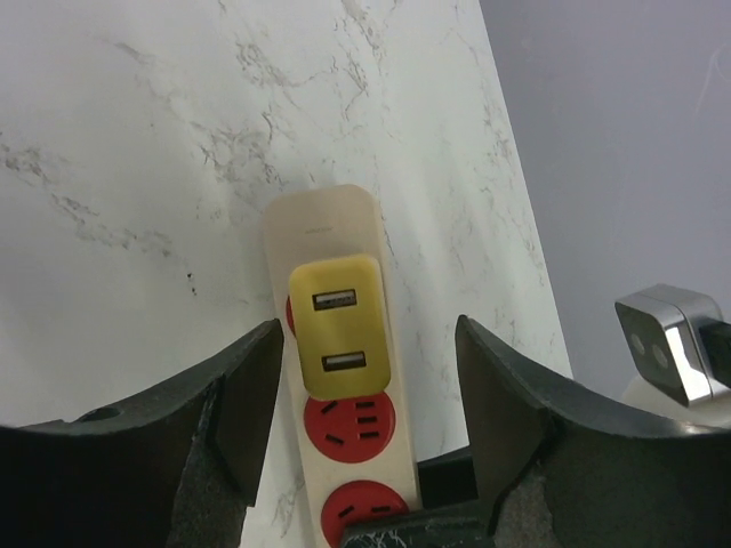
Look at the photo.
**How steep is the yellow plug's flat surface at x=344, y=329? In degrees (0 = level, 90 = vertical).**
45 deg.

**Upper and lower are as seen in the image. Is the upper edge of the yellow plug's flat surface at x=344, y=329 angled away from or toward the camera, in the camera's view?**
Toward the camera.

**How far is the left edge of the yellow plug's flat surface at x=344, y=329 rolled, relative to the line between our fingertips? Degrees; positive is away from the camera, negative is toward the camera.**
-3

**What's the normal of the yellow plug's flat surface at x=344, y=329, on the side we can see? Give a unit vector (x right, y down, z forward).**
[0.03, 0.07, -1.00]

